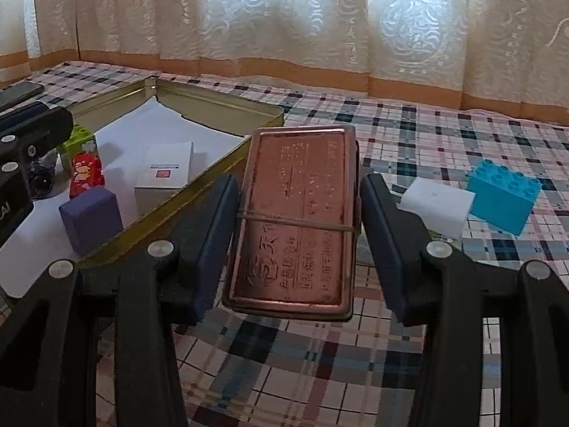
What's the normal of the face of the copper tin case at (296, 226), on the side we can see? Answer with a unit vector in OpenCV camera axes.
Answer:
x=-0.17, y=-0.35, z=-0.92
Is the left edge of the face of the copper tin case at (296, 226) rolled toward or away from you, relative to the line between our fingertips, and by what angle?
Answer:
8° away from me
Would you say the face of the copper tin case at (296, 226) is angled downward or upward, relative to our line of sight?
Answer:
upward
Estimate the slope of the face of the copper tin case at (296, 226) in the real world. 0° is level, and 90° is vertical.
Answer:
31°
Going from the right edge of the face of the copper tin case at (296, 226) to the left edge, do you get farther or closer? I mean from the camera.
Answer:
farther
